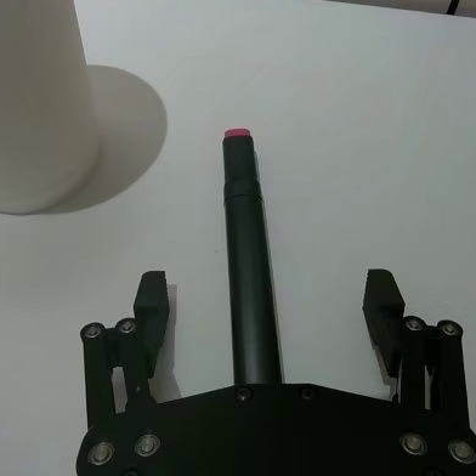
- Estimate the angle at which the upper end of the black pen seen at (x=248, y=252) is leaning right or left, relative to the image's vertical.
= Left by 5 degrees
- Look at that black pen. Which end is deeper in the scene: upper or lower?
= The upper end
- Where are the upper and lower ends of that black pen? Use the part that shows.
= (x=238, y=128) and (x=258, y=384)
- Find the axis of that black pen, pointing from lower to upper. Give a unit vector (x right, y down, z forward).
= (-0.06, -0.88, 0.47)
